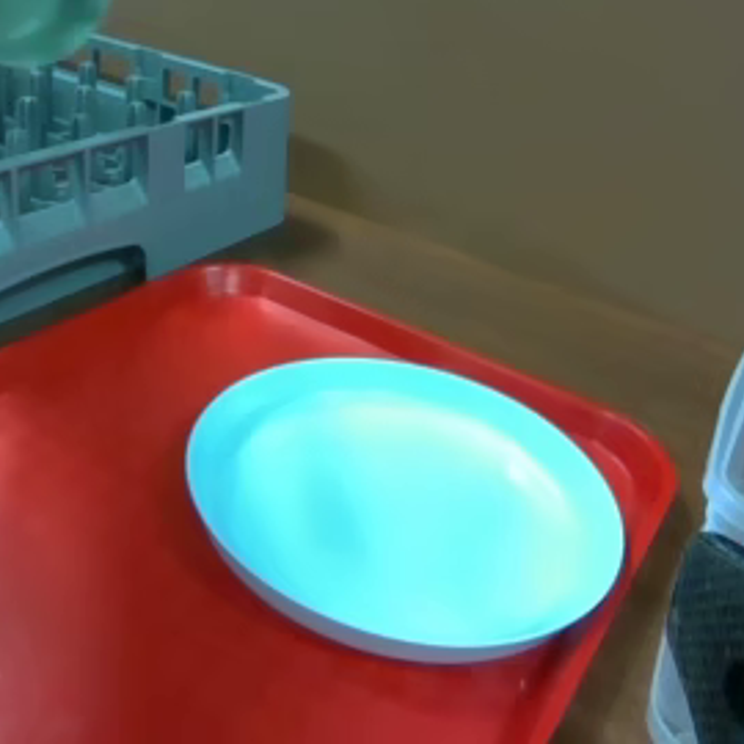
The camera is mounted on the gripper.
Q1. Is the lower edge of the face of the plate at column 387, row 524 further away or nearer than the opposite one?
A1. nearer

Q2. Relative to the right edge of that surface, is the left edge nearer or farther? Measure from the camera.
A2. nearer

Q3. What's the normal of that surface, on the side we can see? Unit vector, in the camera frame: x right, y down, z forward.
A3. (0.15, -0.83, -0.53)

